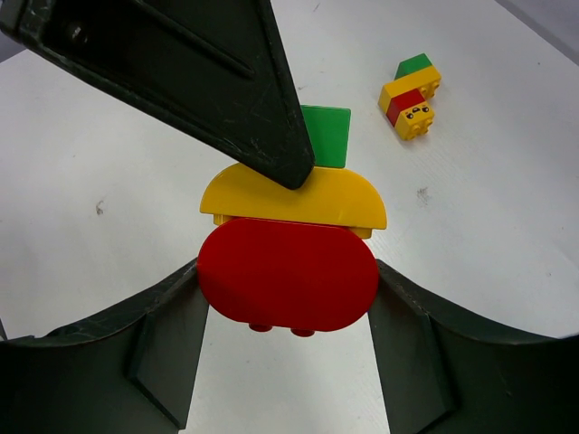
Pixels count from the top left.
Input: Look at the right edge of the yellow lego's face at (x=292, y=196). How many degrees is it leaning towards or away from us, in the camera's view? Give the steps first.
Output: Normal (right, down, forward): x=-0.05, y=0.03, z=-1.00
Result: 2 deg towards
